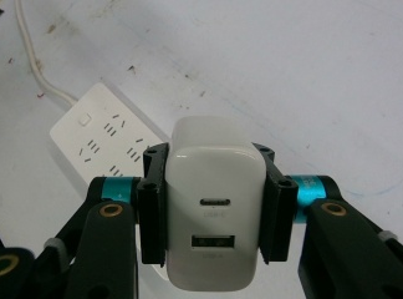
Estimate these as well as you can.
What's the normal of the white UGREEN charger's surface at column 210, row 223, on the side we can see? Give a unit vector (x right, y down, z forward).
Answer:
(0.07, 0.28, -0.96)
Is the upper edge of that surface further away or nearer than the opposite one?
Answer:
Nearer.
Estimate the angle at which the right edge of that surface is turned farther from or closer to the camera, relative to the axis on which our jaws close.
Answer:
Closer by 1°.
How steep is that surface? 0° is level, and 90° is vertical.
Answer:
37°.
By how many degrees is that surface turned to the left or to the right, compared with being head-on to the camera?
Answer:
Right by 7°.
